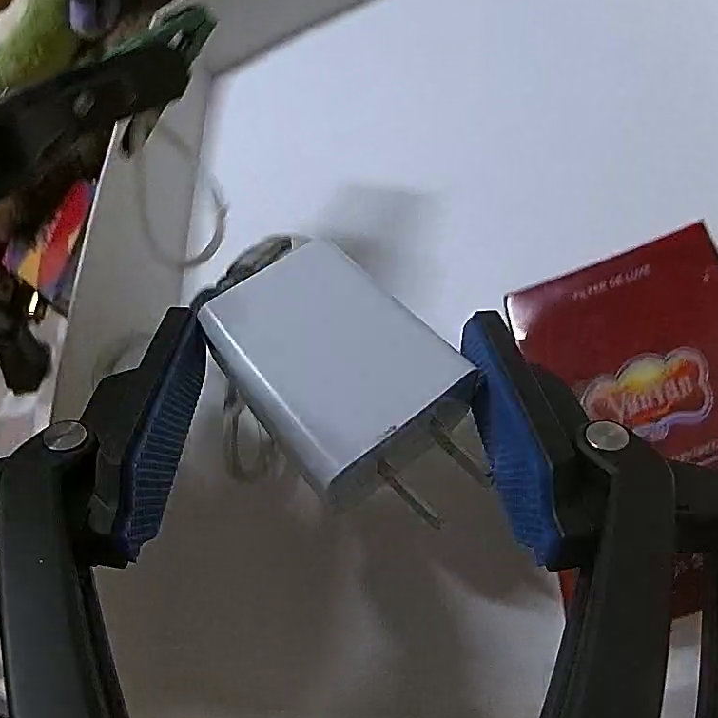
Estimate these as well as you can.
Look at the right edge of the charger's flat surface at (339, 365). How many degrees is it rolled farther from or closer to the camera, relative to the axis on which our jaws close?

Closer by 4°.

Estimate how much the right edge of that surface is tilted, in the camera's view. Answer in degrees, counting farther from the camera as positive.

-4

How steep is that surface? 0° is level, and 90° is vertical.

27°.

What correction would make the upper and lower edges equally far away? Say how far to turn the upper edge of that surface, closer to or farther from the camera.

Turn it closer to the camera by 31°.

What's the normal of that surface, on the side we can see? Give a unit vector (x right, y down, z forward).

[-0.04, -0.53, -0.85]

